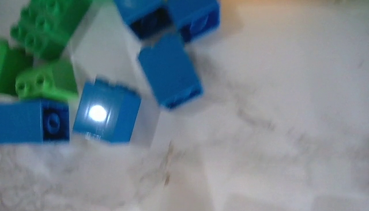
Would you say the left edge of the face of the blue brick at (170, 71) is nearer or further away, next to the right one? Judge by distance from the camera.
further away
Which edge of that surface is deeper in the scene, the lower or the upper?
upper
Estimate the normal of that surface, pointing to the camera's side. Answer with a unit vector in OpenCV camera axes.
[-0.18, -0.11, -0.98]
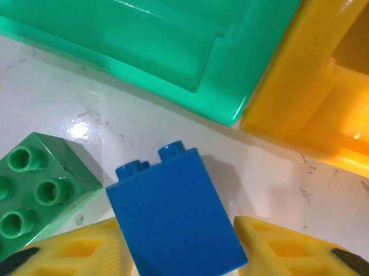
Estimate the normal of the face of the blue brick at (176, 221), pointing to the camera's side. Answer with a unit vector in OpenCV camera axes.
[-0.01, -0.10, -0.99]
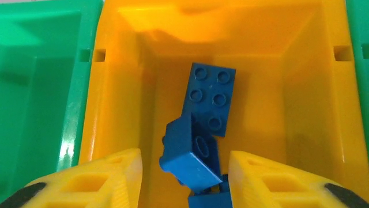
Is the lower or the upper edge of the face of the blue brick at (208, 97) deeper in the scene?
upper
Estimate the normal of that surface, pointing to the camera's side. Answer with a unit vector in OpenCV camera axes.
[-0.12, -0.12, -0.98]
